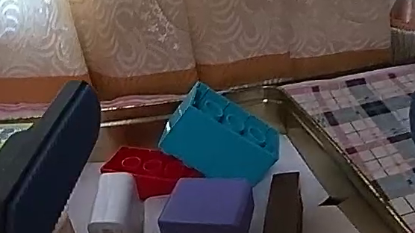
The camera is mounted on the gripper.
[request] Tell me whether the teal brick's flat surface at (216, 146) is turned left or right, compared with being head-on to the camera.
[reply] Left.
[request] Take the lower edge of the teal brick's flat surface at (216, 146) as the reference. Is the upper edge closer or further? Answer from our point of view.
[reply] Closer.
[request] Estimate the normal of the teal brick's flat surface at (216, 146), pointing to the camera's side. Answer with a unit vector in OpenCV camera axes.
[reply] x=-0.16, y=0.50, z=-0.85
